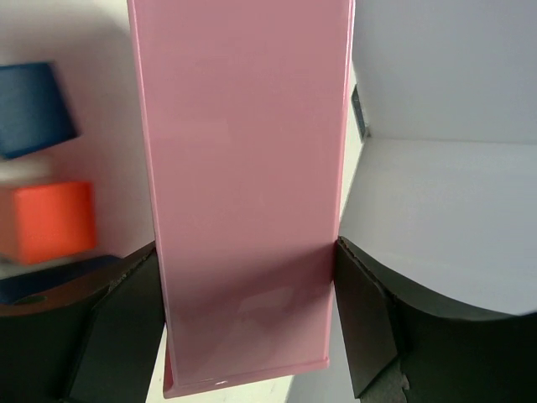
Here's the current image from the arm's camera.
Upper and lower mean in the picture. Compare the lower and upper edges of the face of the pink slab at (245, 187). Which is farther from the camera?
Lower
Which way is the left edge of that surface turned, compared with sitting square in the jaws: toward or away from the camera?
Toward
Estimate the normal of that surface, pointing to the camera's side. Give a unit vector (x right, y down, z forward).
x=0.18, y=0.29, z=-0.94
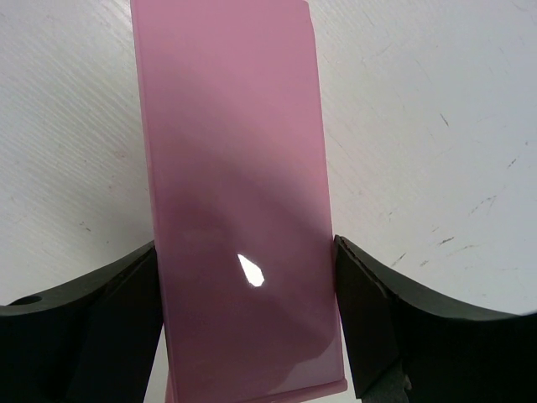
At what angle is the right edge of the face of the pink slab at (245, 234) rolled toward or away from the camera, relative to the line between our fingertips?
13° away
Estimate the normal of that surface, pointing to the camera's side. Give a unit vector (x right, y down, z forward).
x=0.22, y=0.13, z=-0.97
